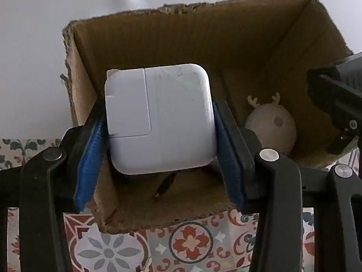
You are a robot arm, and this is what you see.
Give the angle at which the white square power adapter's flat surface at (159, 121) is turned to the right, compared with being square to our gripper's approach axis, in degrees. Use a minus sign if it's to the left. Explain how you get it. Normal (right, down, forward): [0.10, 0.10, -0.99]
Fingers: [-0.08, -0.59, 0.80]
Result: 1
